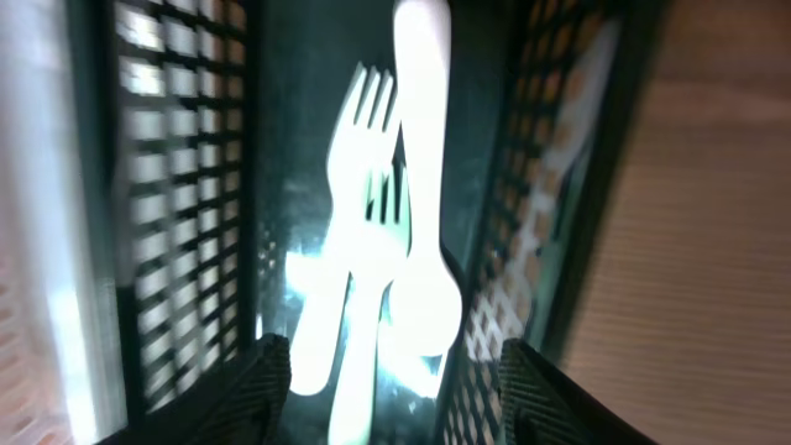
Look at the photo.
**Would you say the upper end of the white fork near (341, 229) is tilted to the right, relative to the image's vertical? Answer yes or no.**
Yes.

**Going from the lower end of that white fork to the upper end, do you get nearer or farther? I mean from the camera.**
Nearer.

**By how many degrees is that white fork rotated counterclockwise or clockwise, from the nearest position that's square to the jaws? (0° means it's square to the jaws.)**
Clockwise by 14°.

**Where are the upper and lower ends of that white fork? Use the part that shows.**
(378, 69) and (302, 395)

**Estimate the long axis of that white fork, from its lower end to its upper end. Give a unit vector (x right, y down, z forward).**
[0.25, -0.93, -0.28]

